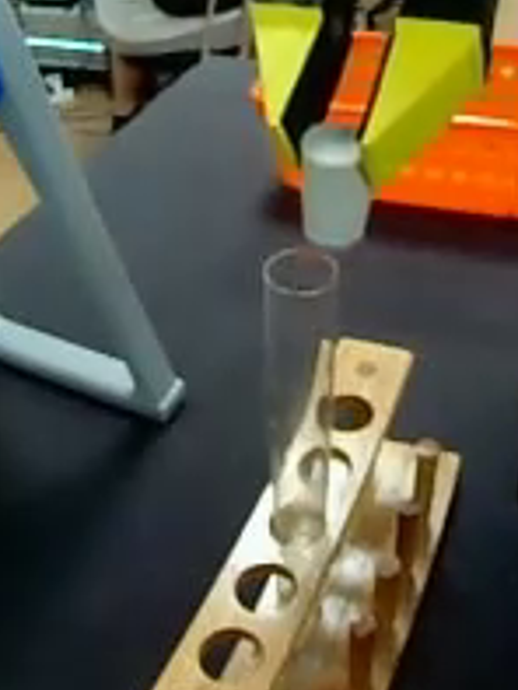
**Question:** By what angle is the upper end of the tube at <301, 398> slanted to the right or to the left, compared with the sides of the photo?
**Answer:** 0°

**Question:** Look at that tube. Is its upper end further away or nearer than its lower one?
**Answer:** nearer

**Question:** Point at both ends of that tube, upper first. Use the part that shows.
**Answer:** <301, 247> and <300, 548>

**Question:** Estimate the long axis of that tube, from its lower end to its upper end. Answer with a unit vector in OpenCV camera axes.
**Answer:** (-0.03, -0.75, -0.66)

